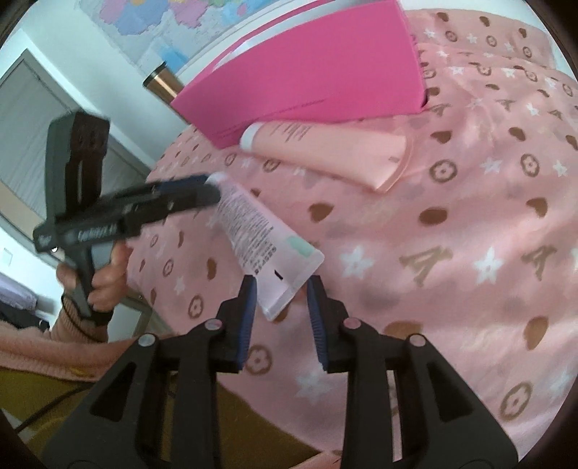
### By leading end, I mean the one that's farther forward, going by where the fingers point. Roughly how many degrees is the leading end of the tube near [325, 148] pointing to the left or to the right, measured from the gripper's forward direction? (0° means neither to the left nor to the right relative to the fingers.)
To the left by 49°.

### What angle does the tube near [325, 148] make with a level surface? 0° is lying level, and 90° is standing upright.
10°.

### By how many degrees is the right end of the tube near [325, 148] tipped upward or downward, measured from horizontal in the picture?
Downward by 13°.

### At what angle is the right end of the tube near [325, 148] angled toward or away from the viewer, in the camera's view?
Toward the viewer by 35°.

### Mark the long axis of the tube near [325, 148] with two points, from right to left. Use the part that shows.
[407, 171] and [241, 134]

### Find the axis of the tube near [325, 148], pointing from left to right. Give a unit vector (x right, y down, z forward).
[0.76, 0.39, -0.52]

